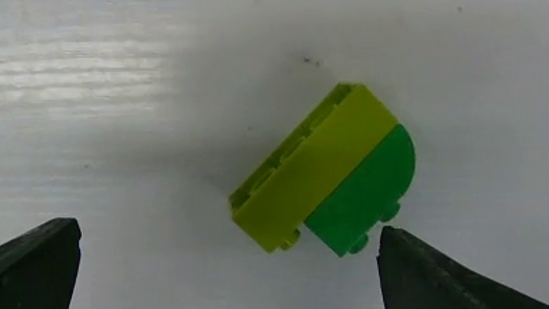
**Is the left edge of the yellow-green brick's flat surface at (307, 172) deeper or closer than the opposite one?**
closer

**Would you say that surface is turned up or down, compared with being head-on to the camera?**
down

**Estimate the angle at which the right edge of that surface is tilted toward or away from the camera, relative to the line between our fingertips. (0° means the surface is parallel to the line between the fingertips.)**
away from the camera by 3°

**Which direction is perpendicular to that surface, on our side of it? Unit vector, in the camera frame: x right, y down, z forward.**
x=0.10, y=0.12, z=-0.99

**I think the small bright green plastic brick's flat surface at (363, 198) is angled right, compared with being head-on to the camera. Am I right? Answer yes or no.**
yes

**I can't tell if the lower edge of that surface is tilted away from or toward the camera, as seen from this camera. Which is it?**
away from the camera

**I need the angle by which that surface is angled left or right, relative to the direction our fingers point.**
right by 7°

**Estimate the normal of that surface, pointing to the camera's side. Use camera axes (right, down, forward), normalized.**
x=0.13, y=0.15, z=-0.98

